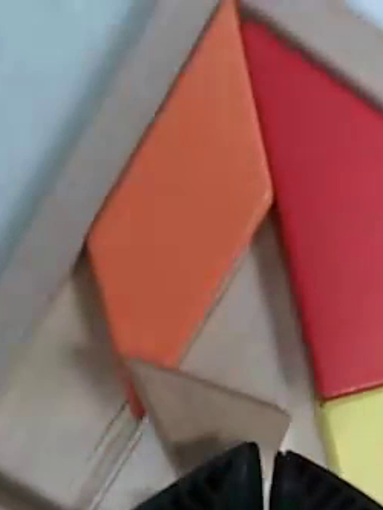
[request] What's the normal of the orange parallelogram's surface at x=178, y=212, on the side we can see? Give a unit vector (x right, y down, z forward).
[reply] (-0.04, 0.03, -1.00)
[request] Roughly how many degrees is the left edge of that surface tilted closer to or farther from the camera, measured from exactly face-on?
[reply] Farther by 4 degrees.
